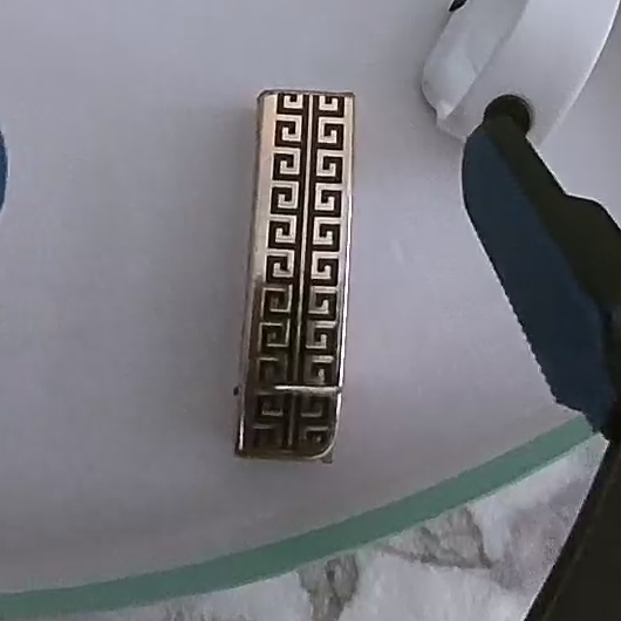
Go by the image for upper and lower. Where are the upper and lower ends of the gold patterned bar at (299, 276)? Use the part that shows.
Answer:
(309, 89) and (285, 460)
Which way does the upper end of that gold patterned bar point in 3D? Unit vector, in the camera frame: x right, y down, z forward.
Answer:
(0.05, -1.00, 0.02)
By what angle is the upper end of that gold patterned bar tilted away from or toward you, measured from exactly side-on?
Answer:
4 degrees away
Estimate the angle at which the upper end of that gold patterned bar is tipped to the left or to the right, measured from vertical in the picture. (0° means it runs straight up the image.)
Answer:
4 degrees right
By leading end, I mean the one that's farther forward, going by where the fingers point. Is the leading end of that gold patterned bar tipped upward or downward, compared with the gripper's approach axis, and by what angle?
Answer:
44 degrees up
